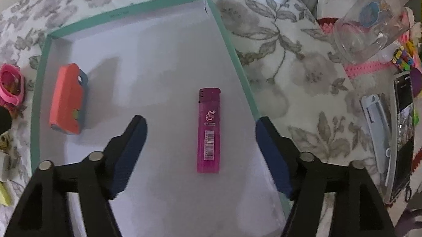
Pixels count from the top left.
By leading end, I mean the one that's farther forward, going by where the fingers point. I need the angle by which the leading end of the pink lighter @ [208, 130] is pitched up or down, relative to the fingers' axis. Up by 45°.
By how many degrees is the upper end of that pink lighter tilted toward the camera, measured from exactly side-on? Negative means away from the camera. -11
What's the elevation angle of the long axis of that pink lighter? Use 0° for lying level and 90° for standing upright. 1°.
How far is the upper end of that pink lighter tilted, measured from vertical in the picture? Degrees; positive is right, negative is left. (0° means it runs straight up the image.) 1
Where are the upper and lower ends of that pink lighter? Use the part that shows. [209, 87] and [208, 173]
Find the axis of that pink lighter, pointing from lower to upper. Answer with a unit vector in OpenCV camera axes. [0.01, -0.97, 0.25]
